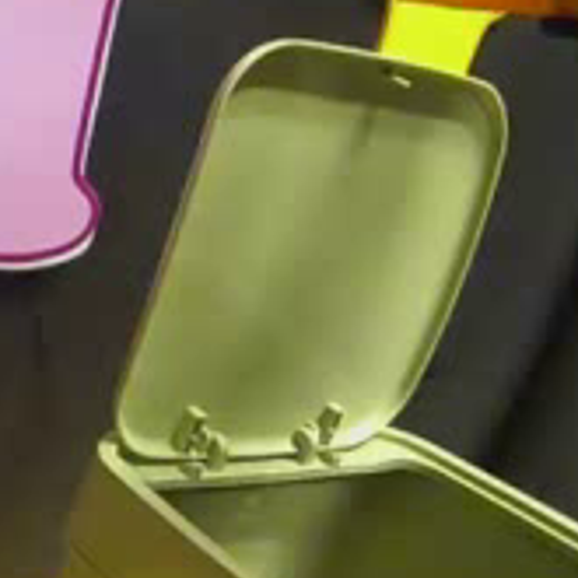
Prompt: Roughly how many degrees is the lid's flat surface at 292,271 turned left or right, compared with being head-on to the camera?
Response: right by 42°

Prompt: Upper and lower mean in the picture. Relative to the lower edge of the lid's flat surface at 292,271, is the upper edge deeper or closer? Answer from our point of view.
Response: closer

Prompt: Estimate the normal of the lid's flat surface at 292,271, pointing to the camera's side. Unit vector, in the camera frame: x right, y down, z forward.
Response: x=0.63, y=0.34, z=-0.70

